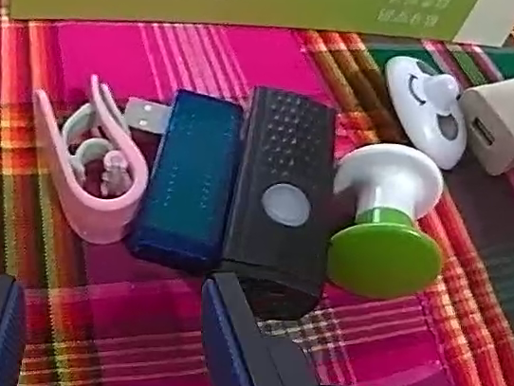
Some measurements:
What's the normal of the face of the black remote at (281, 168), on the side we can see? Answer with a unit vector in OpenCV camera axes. [0.32, -0.55, -0.77]
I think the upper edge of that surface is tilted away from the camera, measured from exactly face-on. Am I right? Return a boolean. true
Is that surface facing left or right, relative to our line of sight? right
